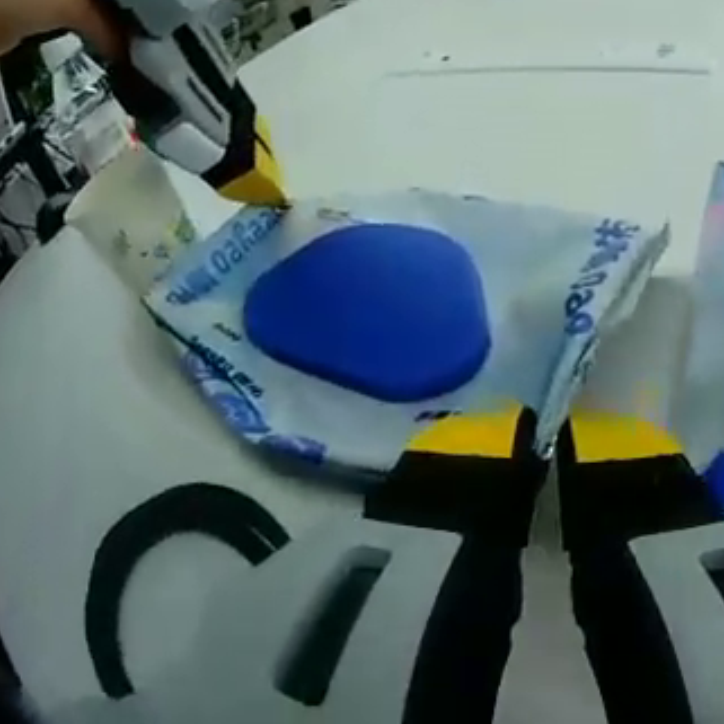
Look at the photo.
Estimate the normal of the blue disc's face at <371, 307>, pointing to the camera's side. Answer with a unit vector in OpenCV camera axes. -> [-0.47, -0.49, -0.73]
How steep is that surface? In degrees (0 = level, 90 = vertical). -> 5°
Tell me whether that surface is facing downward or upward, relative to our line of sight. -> up
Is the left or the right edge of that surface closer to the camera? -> right
